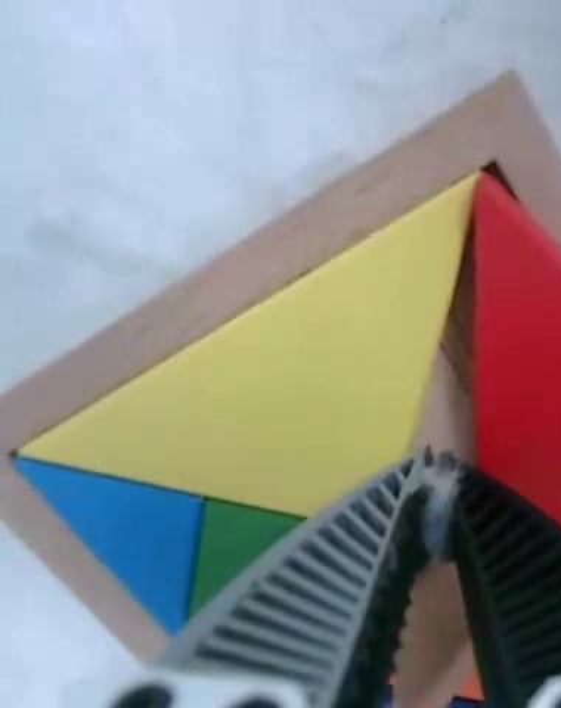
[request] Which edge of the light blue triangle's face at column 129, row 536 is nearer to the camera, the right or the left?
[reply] right
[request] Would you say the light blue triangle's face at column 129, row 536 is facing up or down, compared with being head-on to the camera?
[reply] down
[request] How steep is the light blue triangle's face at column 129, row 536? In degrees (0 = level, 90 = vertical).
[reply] 1°
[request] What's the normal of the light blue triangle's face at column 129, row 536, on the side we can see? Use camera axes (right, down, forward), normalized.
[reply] [-0.26, 0.28, -0.93]
